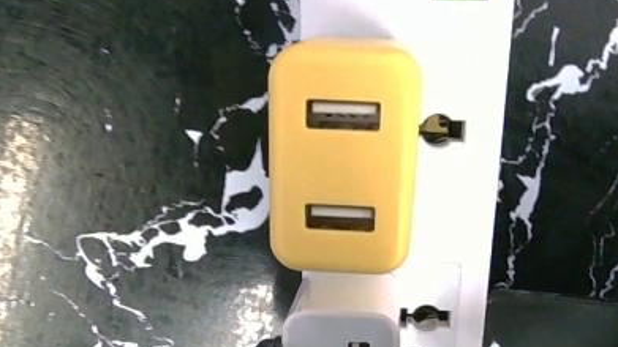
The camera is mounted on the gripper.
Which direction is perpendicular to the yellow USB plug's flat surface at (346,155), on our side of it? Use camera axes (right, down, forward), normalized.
(-0.10, 0.16, -0.98)

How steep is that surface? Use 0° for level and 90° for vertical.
18°

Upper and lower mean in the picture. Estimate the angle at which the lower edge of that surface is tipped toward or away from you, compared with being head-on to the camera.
8° away

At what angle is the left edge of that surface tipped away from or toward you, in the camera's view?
2° away

